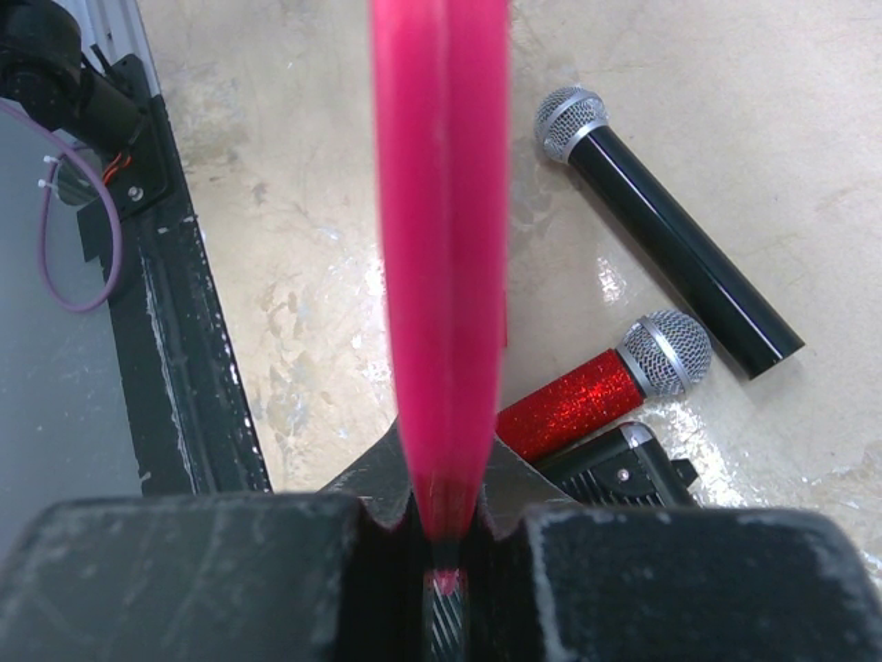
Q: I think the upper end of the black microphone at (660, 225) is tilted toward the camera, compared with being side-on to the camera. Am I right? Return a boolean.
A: false
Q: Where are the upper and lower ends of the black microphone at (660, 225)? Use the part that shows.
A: (549, 95) and (775, 363)
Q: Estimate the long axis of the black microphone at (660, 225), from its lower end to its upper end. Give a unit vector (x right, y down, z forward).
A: [-0.49, -0.80, 0.34]
